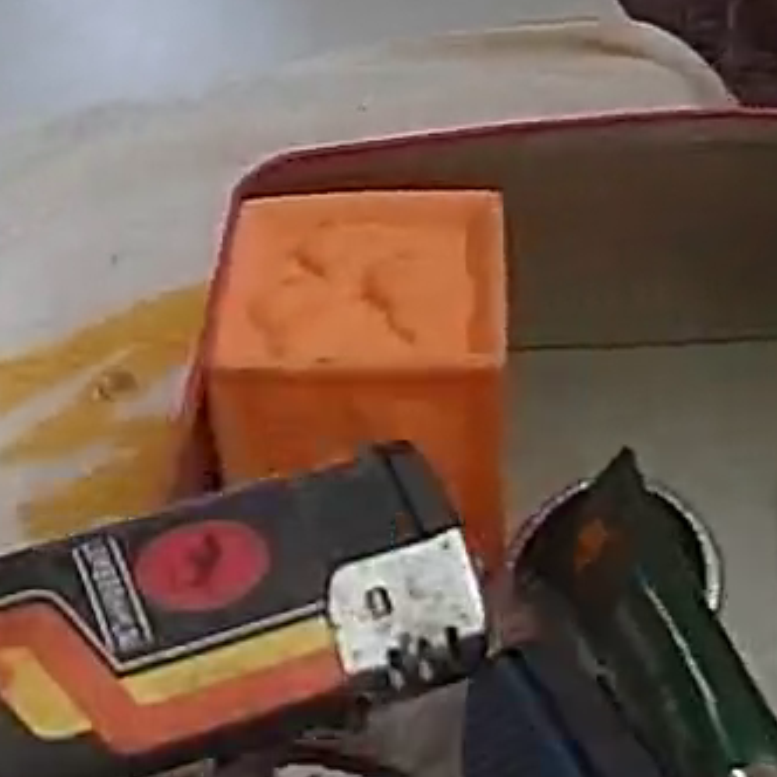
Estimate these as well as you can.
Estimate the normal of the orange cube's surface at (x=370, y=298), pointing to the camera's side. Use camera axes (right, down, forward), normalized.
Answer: (-0.05, -0.71, -0.70)
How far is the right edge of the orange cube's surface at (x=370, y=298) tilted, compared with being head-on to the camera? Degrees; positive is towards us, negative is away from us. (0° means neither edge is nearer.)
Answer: 5
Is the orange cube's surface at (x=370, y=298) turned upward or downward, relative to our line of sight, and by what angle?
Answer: up by 49 deg
